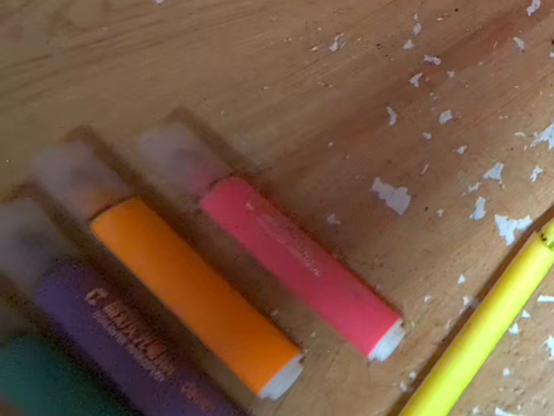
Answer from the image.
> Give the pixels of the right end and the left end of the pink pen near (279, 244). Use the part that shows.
(395, 348) and (150, 130)
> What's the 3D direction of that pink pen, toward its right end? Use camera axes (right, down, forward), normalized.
x=0.65, y=0.67, z=-0.35
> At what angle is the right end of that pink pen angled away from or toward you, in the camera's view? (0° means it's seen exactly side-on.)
toward by 19 degrees
